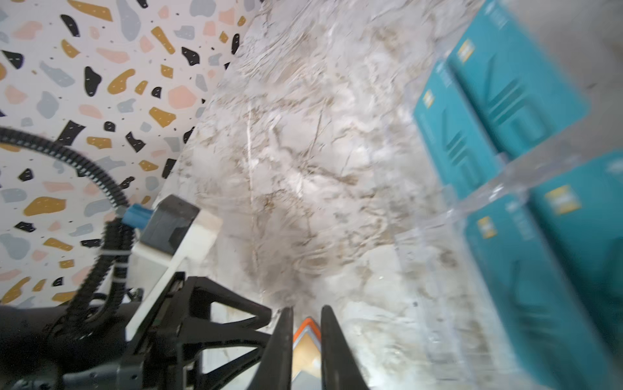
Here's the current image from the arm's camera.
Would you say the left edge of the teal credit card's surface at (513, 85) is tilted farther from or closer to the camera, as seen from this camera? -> farther
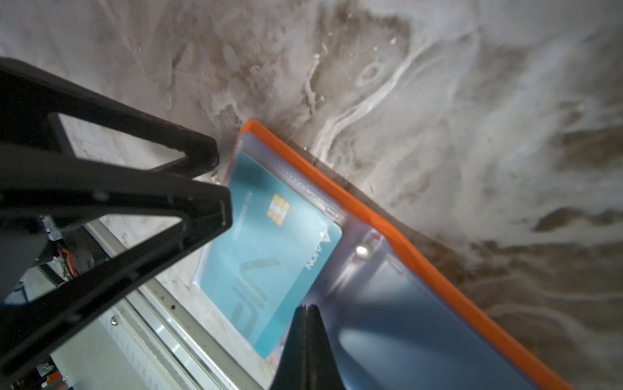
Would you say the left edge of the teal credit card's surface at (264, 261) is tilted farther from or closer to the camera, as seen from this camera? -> farther
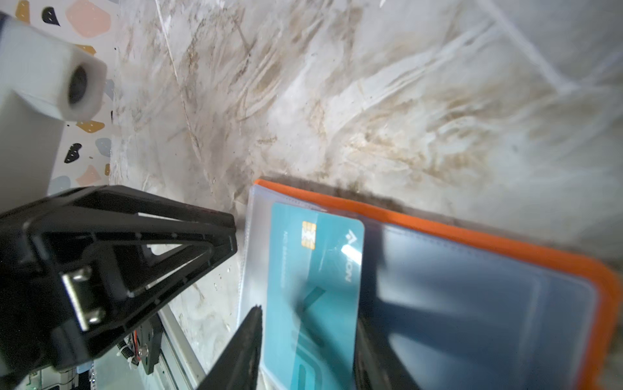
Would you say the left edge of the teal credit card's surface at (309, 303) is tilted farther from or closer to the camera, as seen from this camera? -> farther
